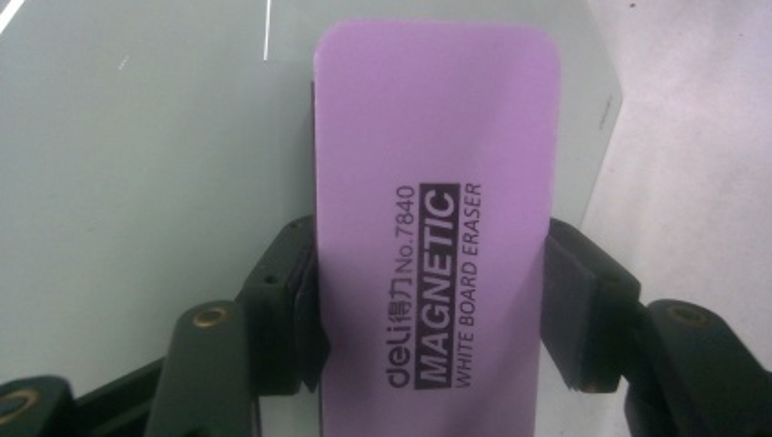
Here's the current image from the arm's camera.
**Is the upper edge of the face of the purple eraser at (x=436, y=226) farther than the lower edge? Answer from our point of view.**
No.

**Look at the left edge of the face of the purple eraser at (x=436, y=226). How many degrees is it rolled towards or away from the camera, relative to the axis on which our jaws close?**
4° towards.

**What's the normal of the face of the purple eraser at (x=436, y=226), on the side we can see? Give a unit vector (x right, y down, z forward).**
[0.07, 0.12, -0.99]

